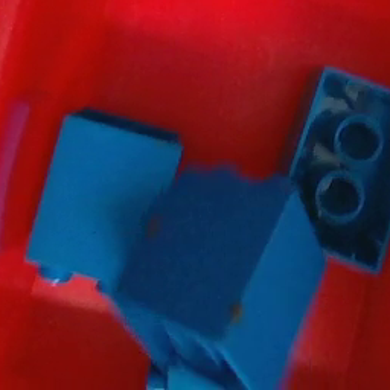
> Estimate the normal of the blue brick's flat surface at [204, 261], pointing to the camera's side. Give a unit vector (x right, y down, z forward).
[-0.38, -0.56, -0.74]
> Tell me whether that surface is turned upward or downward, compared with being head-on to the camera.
Upward
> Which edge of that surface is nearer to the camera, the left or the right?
The right edge
